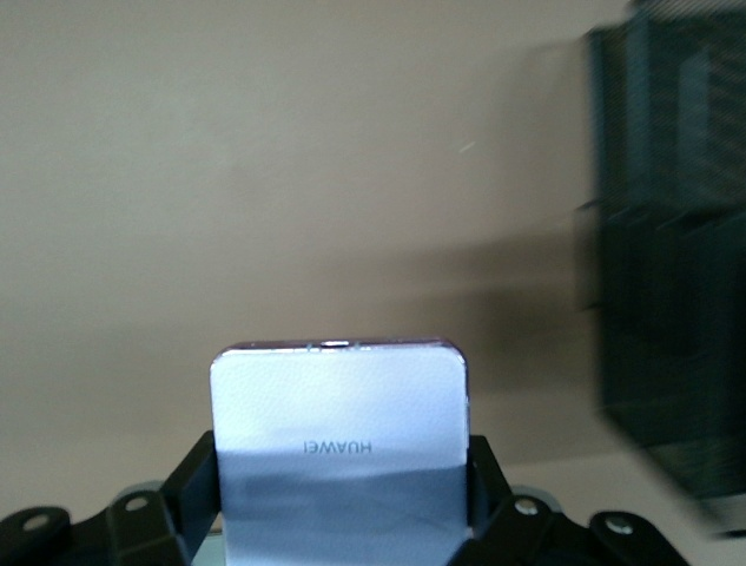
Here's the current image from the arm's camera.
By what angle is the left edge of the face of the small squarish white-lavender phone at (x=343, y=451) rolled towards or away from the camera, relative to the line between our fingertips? away by 1 deg
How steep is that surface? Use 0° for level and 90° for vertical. 9 deg
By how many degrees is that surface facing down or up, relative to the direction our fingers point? up by 4 deg
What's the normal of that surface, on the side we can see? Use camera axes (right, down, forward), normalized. [-0.03, 0.04, -1.00]
